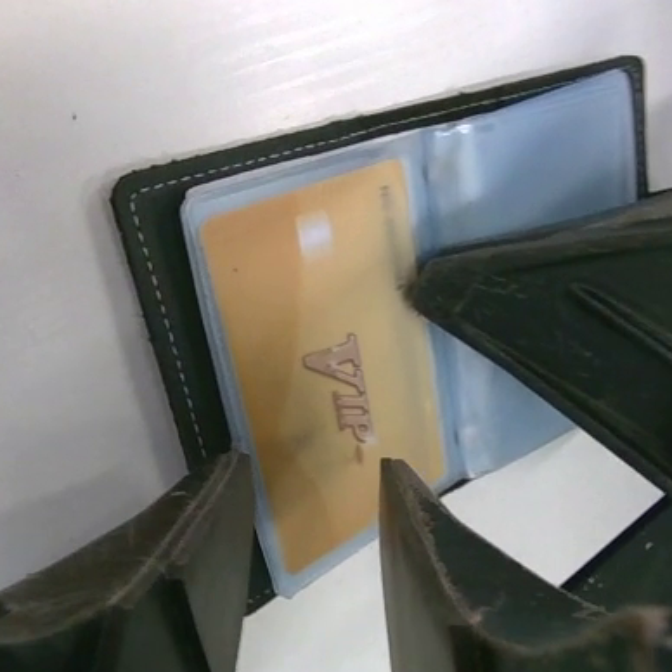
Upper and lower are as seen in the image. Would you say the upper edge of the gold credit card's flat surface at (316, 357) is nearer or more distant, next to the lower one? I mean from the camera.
nearer
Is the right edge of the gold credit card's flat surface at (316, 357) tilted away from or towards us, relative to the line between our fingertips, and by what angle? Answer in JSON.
{"direction": "away", "degrees": 34}
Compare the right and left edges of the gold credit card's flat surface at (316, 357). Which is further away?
the right edge
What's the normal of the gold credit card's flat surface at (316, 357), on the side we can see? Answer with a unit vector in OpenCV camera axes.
x=0.55, y=0.21, z=-0.81
